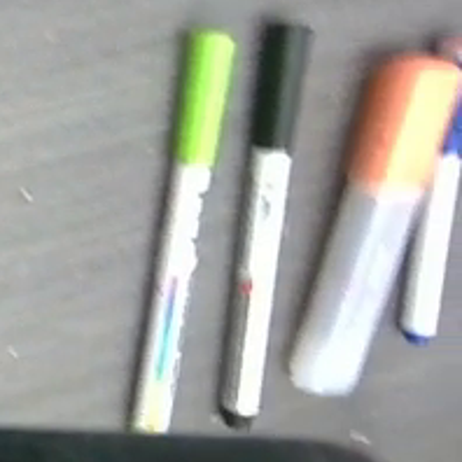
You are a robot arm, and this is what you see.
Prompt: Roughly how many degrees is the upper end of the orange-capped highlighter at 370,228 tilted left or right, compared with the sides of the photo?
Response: 17° right

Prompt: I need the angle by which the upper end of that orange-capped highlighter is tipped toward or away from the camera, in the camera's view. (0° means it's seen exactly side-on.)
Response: 11° toward

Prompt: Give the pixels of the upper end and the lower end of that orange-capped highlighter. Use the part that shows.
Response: 422,54 and 320,395

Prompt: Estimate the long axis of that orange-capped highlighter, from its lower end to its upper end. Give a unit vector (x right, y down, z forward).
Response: (0.23, -0.95, -0.22)

